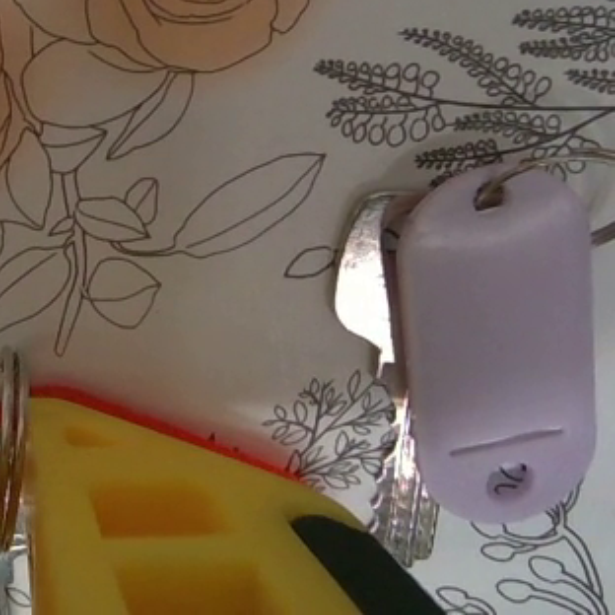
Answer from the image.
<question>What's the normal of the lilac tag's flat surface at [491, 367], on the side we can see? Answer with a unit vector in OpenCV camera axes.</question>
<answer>(0.34, 0.48, -0.81)</answer>
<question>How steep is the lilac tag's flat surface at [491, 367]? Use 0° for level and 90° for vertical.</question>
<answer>5°</answer>
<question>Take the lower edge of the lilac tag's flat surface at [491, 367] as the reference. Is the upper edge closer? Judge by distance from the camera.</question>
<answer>yes</answer>
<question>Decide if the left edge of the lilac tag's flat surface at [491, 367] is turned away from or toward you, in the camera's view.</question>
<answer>toward me</answer>
